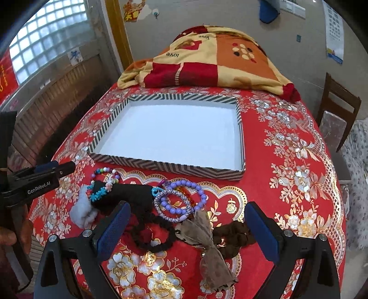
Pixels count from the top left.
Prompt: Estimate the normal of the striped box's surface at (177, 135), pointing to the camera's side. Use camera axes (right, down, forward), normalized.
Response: [-0.09, -0.63, -0.77]

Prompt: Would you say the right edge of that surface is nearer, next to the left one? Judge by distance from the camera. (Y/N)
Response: Y

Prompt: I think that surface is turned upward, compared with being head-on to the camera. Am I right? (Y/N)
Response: Y

